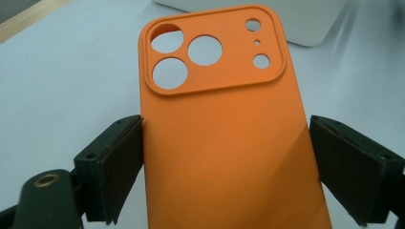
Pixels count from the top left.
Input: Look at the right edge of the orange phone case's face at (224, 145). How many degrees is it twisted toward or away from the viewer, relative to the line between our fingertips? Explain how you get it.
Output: Normal (right, down, forward): x=-0.05, y=-0.22, z=-0.97
Line between the fingertips: x=1.00, y=0.00, z=0.00
Result: Toward the viewer by 3°.
